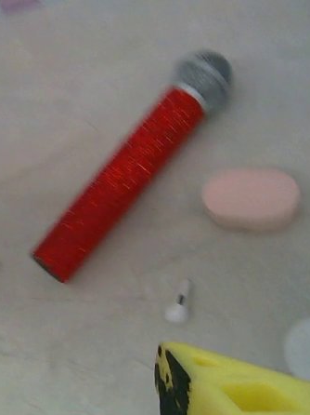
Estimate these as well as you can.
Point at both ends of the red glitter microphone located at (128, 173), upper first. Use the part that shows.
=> (223, 57) and (47, 271)
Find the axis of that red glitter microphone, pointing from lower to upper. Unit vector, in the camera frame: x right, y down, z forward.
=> [0.61, -0.77, 0.21]
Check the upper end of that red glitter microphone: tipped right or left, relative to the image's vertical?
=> Right
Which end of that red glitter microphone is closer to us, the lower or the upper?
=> Lower
